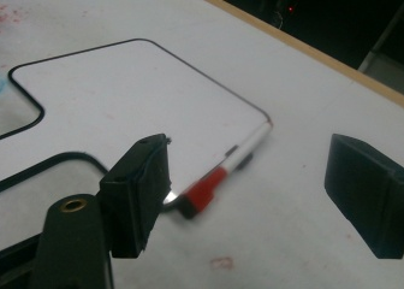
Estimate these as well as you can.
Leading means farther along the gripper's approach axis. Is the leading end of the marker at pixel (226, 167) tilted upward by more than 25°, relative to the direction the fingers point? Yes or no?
no

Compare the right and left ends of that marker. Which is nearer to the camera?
left

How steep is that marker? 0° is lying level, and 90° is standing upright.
3°

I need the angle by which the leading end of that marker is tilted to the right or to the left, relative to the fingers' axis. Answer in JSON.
{"direction": "right", "degrees": 33}

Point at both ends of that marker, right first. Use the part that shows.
(271, 123) and (180, 212)

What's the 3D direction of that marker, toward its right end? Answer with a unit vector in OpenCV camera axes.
(0.59, -0.46, 0.67)

